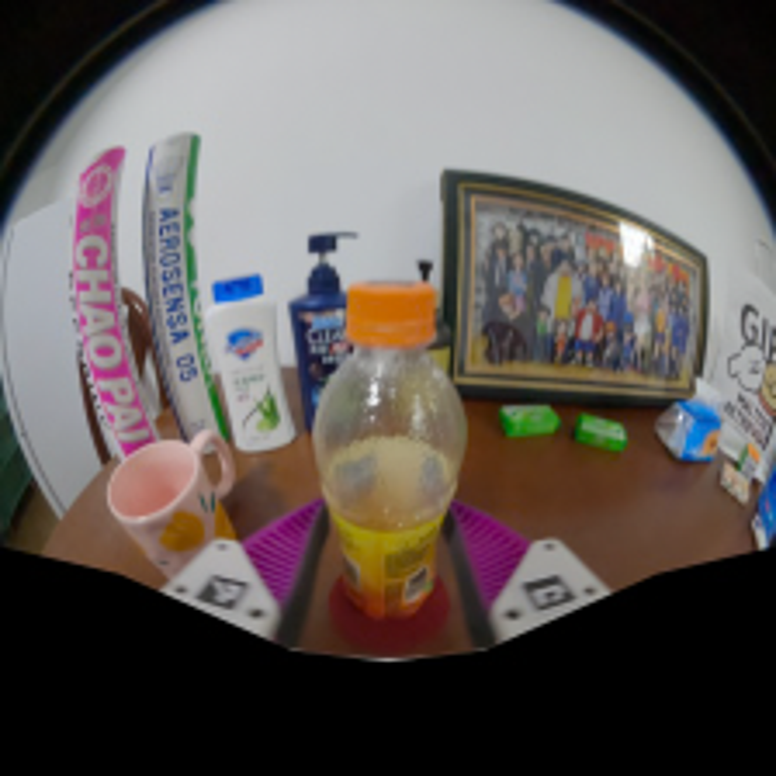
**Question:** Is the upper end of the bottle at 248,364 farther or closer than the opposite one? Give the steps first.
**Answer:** Ends: upper 237,278; lower 267,449
Axis, lower to upper (right, down, forward): (0.00, -0.90, -0.44)
Result: Closer

